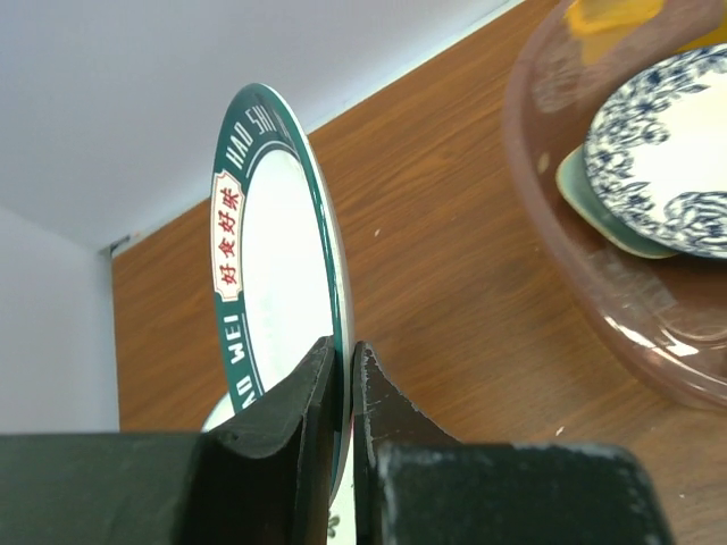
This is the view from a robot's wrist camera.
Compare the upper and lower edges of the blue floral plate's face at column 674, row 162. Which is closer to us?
The lower edge.
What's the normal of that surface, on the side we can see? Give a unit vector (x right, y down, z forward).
(-0.37, -0.43, -0.82)
